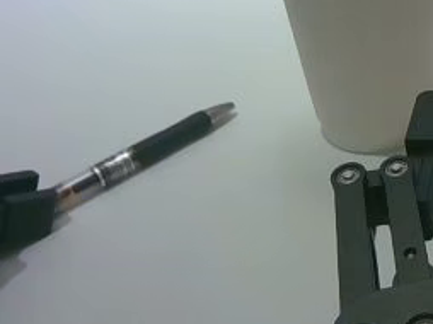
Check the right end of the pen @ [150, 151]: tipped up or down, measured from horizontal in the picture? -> up
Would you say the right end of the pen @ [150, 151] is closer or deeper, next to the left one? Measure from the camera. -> deeper
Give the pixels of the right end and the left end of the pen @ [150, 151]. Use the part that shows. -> [234, 106] and [52, 203]
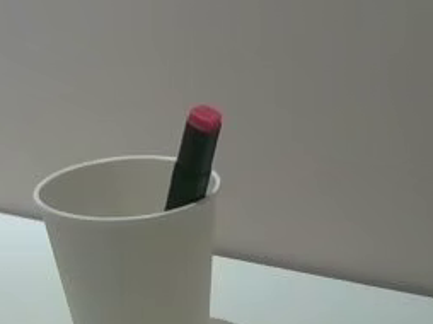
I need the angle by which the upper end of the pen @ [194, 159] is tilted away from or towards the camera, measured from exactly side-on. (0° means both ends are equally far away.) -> 32° towards
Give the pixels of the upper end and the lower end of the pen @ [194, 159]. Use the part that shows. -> [209, 106] and [180, 212]
